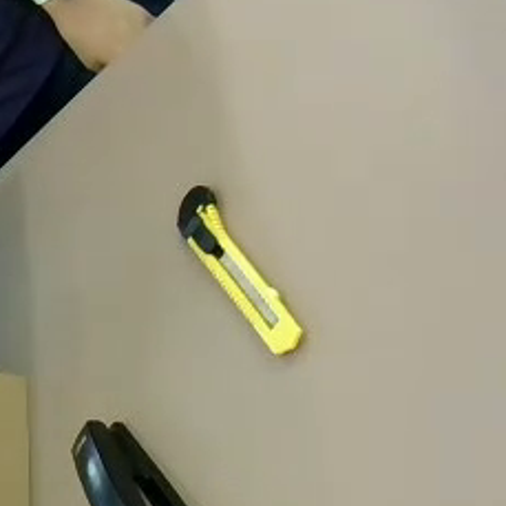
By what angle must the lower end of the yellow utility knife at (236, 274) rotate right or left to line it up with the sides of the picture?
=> Turn it left by 37 degrees
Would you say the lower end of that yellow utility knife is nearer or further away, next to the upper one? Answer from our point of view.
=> Nearer
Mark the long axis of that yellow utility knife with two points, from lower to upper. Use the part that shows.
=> (291, 349) and (178, 200)
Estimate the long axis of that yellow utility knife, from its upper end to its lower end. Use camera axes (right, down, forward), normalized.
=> [0.51, 0.61, -0.61]
